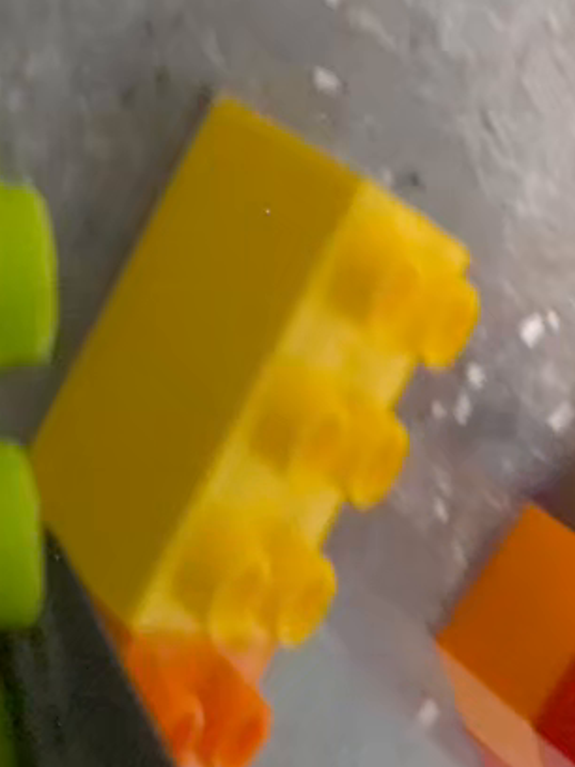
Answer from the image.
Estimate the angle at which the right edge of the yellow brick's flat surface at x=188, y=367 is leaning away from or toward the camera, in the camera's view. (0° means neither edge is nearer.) toward by 25°
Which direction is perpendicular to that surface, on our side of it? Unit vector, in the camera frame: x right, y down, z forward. (-0.36, -0.12, -0.93)
